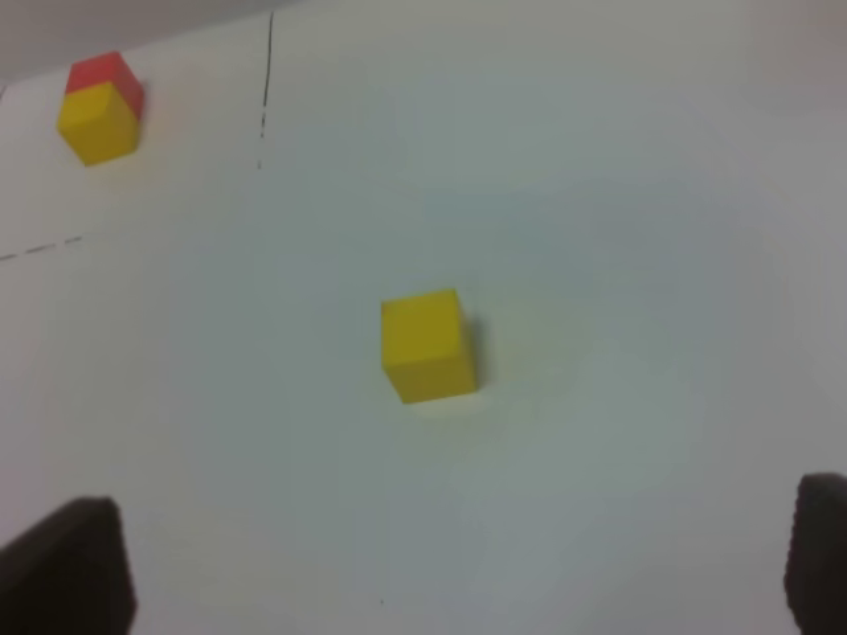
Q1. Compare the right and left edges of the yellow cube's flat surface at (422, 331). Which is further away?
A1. left

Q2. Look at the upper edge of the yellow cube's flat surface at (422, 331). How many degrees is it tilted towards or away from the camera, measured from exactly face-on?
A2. away by 37°

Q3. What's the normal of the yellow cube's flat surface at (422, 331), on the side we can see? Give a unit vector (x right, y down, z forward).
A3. (-0.25, -0.59, -0.77)

